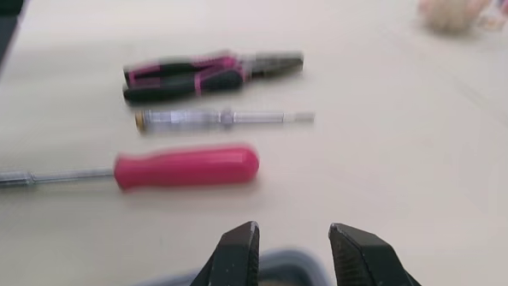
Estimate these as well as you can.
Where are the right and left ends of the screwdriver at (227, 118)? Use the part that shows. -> (314, 116) and (135, 120)
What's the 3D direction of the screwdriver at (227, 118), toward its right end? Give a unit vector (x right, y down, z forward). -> [0.99, -0.03, 0.11]
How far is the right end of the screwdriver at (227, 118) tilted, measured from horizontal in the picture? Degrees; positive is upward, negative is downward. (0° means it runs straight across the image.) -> 1
